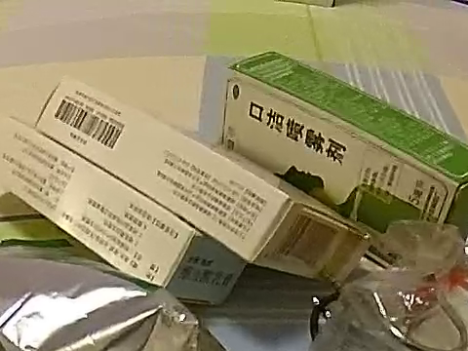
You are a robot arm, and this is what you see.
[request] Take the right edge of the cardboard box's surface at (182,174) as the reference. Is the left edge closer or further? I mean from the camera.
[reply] further
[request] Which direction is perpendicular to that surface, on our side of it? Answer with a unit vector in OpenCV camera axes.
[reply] x=-0.48, y=-0.23, z=-0.85
